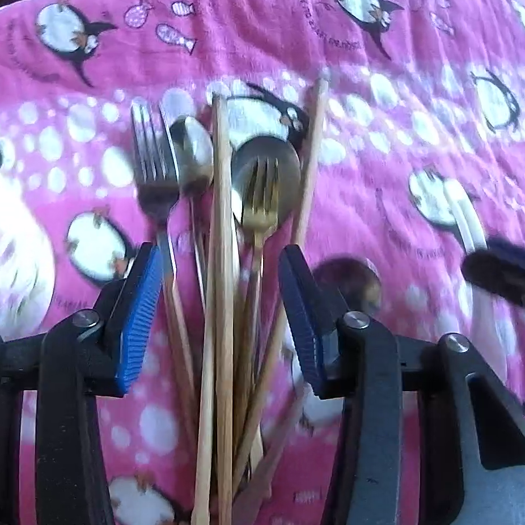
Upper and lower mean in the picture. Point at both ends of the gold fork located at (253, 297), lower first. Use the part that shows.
(235, 435) and (265, 157)

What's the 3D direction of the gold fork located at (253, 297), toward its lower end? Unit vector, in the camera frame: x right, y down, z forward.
(-0.08, 0.96, -0.26)

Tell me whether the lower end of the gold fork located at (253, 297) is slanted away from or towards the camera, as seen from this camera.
Towards.

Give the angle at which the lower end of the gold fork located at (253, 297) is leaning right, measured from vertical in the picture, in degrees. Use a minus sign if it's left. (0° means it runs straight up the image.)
-6

